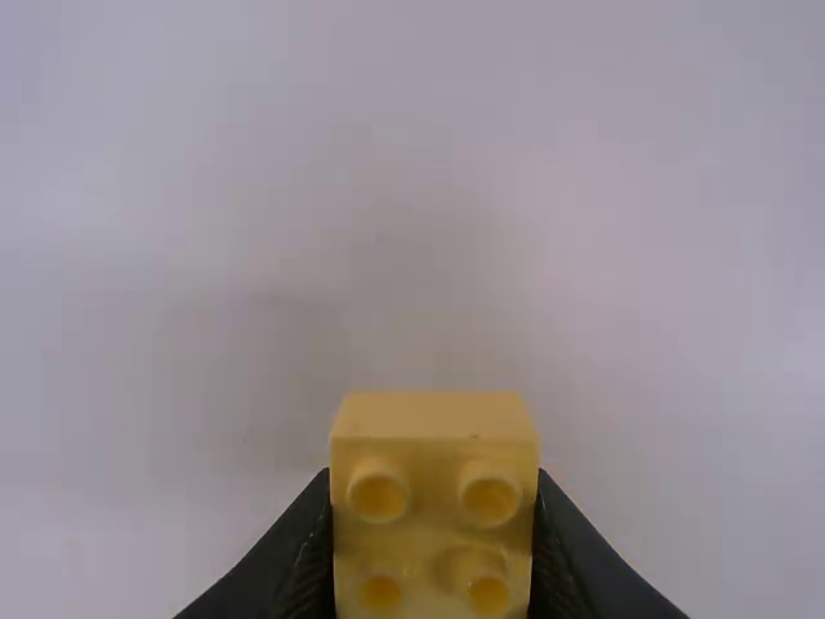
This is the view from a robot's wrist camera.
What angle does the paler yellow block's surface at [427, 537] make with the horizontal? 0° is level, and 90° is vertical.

6 deg

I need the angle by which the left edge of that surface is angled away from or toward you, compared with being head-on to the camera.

0 deg

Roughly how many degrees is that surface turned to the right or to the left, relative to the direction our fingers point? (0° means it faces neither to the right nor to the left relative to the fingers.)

1 deg to the left

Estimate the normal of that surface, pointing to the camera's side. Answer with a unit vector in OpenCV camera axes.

x=-0.04, y=0.04, z=-1.00

